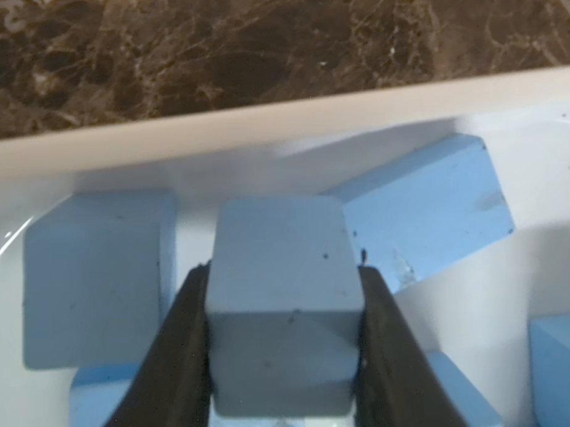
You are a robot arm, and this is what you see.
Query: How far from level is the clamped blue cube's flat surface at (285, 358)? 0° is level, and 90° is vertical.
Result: 19 degrees.
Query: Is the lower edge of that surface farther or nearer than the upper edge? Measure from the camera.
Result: Farther.
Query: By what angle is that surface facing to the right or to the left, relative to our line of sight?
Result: 2 degrees right.
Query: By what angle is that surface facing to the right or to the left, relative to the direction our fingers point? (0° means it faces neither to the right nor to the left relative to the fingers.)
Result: 1 degree right.
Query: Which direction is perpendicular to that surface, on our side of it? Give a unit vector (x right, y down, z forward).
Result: x=0.02, y=0.53, z=-0.85
